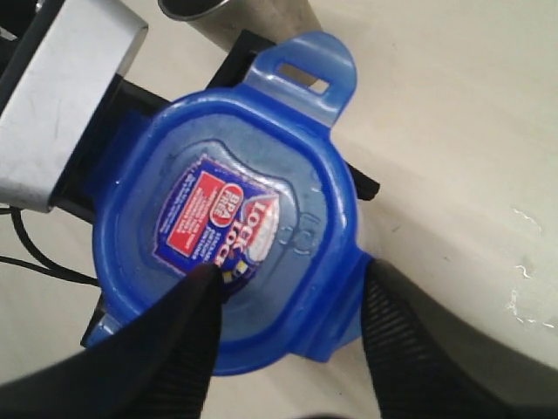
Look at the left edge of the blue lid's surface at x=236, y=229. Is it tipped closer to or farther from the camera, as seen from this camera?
farther
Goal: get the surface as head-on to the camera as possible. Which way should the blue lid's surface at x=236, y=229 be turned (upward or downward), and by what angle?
turn it down by 6 deg
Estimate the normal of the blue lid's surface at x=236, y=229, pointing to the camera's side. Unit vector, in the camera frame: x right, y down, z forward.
x=-0.38, y=-0.14, z=-0.91
